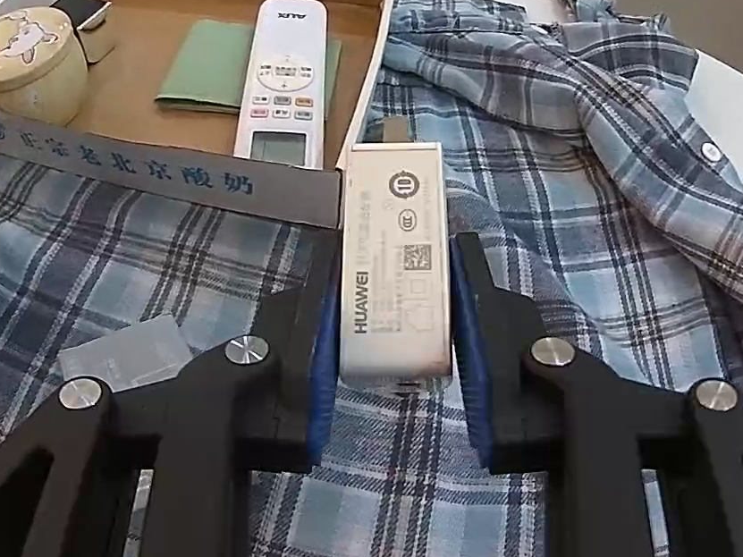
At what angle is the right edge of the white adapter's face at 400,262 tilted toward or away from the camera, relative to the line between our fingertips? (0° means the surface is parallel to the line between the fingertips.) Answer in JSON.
{"direction": "toward", "degrees": 2}
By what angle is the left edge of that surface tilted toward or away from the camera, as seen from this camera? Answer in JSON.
{"direction": "away", "degrees": 1}
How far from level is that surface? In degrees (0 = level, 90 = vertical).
19 degrees
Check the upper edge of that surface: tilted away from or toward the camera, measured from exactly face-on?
away
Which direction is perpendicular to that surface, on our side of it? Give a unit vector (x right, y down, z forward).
x=-0.06, y=-0.29, z=-0.95
